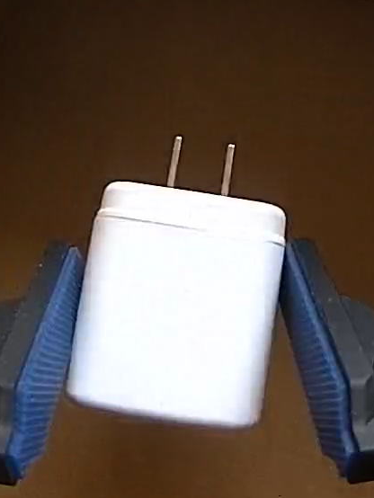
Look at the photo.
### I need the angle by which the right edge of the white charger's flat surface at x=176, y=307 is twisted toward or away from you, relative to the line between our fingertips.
0 degrees

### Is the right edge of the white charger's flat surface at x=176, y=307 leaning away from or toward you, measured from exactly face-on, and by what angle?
0 degrees

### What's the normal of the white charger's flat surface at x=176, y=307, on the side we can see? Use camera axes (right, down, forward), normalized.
x=0.01, y=-0.15, z=-0.99

